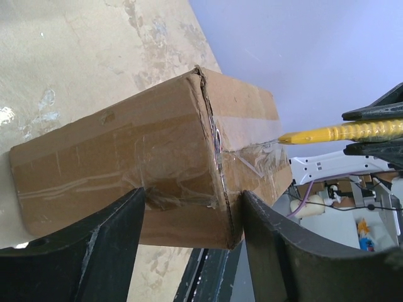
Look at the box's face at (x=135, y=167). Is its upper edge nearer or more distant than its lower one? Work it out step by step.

Normal (right, down, forward): x=-0.53, y=0.10, z=-0.84
Result: nearer

